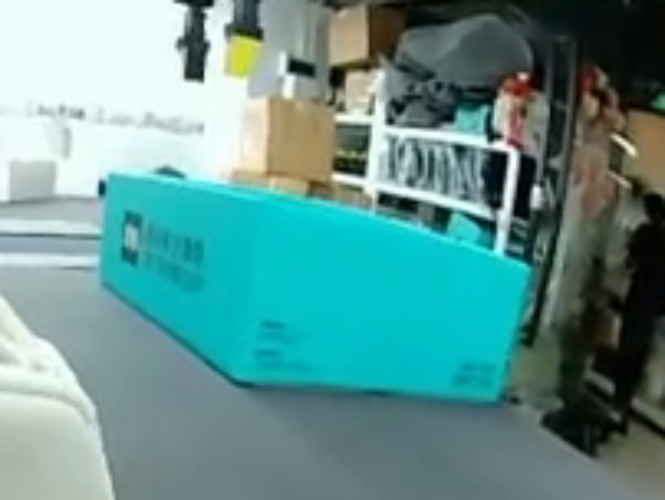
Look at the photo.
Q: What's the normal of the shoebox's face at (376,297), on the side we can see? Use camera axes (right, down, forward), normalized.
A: [0.55, 0.19, -0.81]
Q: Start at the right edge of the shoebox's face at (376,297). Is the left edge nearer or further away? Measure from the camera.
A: Nearer
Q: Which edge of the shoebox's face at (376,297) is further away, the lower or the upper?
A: Lower
